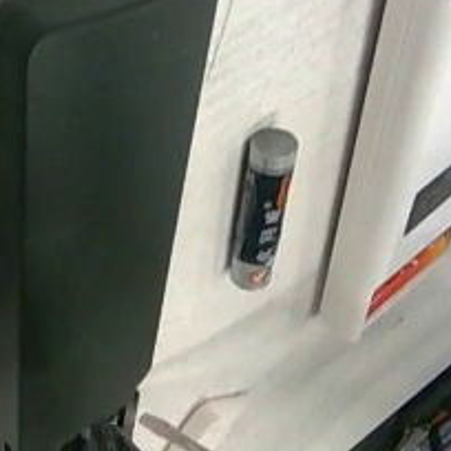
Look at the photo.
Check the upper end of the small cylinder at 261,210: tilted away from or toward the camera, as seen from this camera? toward
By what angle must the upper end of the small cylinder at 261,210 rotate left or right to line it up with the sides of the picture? turn it 11° left
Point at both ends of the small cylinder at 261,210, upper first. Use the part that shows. 276,127 and 246,290
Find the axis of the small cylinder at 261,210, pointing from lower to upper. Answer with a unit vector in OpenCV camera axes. (0.09, -0.70, -0.71)
